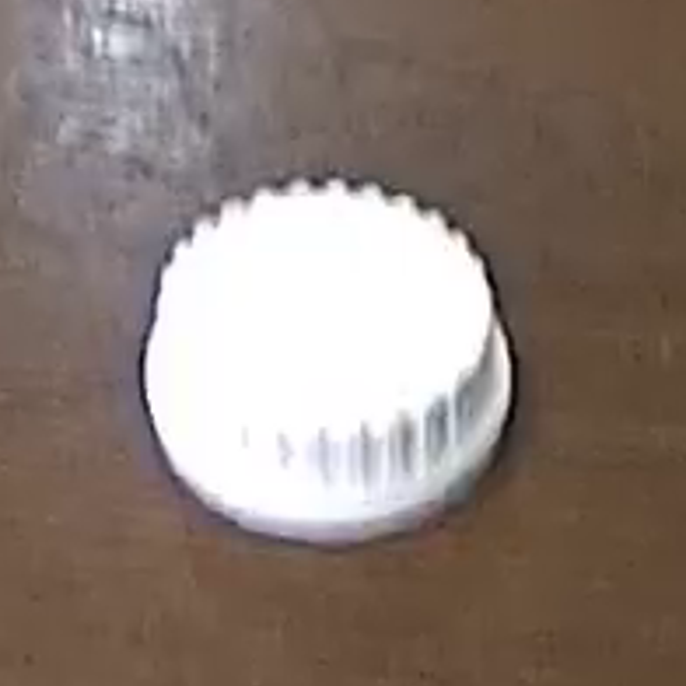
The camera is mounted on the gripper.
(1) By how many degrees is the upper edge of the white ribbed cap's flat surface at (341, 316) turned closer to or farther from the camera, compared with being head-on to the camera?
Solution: farther from the camera by 38°
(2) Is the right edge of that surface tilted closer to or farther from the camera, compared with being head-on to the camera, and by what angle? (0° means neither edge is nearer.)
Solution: farther from the camera by 1°
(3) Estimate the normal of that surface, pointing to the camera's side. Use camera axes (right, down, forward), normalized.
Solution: x=0.02, y=-0.61, z=-0.79
